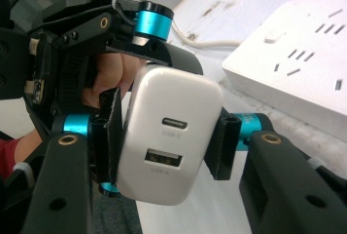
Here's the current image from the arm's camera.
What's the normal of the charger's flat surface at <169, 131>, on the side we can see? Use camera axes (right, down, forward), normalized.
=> [0.18, 0.24, -0.95]
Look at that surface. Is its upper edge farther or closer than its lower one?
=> Closer
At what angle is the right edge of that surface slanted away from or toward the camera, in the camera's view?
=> 10° away from the camera
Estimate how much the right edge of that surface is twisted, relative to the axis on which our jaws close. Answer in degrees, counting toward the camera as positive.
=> -1
